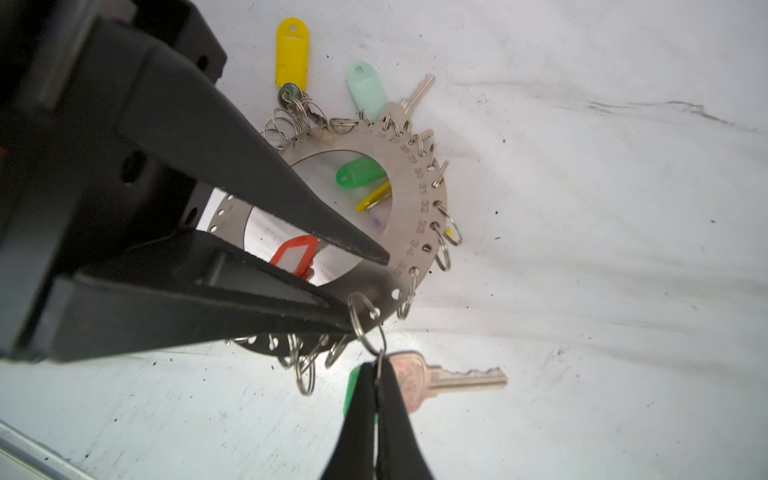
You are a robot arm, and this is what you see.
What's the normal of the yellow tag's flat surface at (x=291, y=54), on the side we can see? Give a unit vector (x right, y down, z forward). (0.09, 0.05, -0.99)
